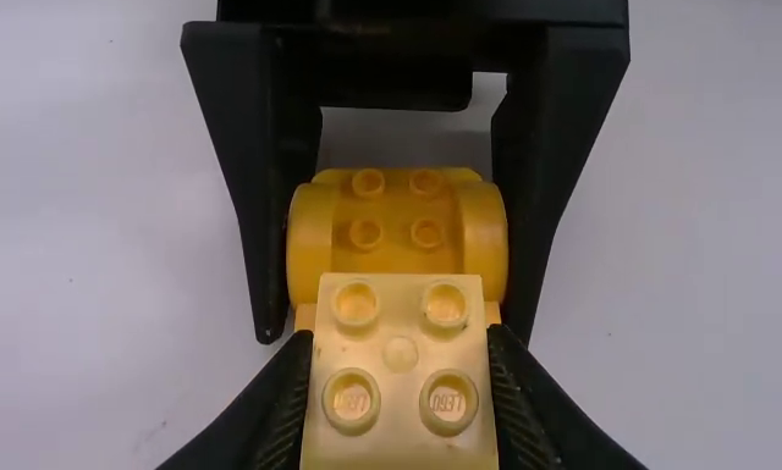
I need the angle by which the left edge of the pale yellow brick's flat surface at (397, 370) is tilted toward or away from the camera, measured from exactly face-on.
1° away
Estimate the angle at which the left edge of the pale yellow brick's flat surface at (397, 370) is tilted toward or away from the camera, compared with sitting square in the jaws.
0°
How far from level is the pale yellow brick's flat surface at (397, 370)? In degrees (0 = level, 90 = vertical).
4°
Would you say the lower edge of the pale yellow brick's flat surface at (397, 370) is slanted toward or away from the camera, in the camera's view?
toward
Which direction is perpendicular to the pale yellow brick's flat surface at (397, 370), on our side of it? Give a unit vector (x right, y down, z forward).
[-0.03, -0.40, -0.92]
